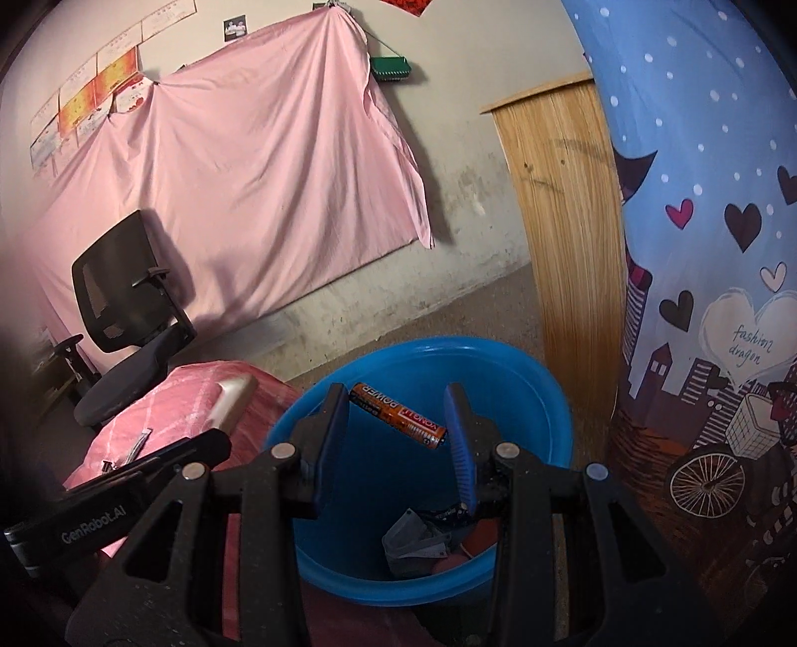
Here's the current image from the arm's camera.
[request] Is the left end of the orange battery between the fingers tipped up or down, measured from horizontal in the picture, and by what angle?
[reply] Up by 31°
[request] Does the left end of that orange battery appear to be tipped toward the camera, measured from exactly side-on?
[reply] No
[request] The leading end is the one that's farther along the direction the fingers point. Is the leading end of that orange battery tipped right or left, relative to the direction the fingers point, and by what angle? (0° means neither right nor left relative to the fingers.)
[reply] Left by 57°
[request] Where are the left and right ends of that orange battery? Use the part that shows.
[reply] (352, 387) and (442, 441)
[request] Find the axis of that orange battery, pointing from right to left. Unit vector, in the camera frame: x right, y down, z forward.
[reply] [-0.82, -0.40, 0.41]
